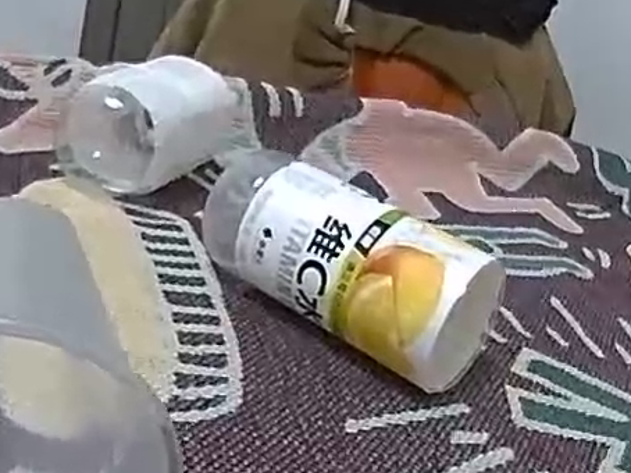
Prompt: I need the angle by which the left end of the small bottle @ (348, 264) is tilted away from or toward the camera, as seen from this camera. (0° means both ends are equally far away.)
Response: Away from the camera by 25 deg

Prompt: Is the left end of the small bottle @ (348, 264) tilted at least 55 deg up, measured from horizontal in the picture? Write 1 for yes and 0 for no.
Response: 0

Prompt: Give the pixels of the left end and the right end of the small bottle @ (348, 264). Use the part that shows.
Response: (212, 185) and (482, 345)

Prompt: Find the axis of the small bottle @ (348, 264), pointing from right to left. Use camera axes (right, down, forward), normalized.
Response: (-0.77, -0.44, 0.46)

